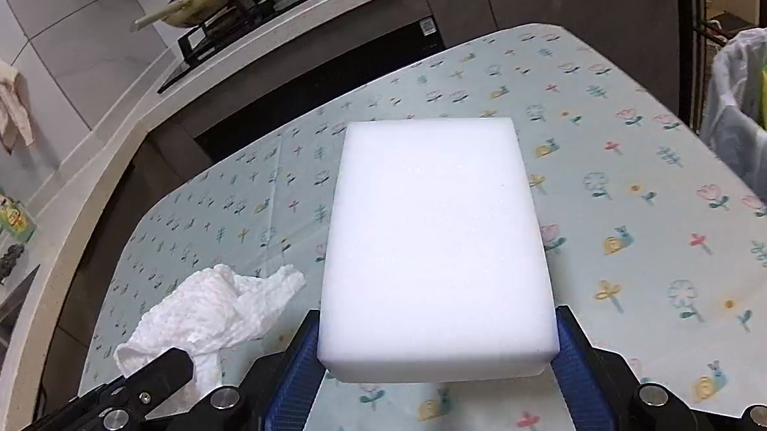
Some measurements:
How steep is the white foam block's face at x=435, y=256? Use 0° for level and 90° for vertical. 20 degrees
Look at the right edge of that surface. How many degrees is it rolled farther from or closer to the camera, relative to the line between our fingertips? Closer to the camera by 1 degree
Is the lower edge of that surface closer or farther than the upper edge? Closer
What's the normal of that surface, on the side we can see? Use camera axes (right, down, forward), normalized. (-0.12, -0.60, -0.79)
